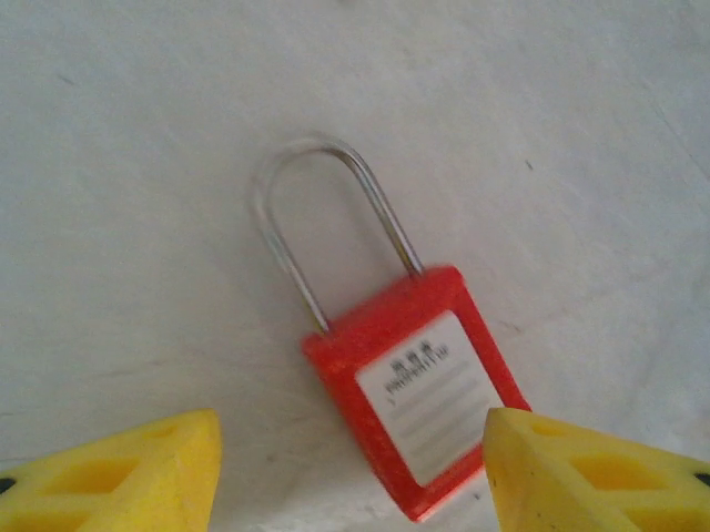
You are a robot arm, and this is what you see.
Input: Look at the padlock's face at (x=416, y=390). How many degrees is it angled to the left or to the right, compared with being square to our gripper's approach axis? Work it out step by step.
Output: Normal (right, down, forward): [0.30, -0.01, -0.95]
Fingers: [-0.02, -0.44, 0.90]
Result: 18 deg right.
